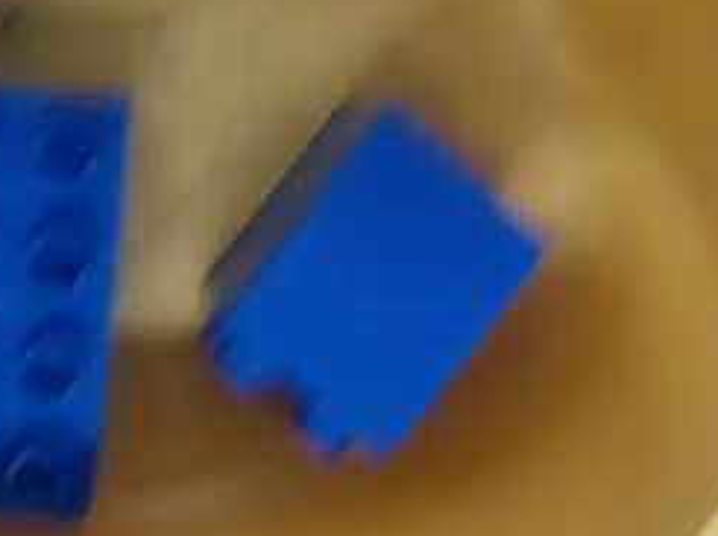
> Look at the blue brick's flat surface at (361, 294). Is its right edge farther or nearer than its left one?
Farther.
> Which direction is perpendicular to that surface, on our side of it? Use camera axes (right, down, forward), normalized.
x=0.25, y=0.07, z=-0.97
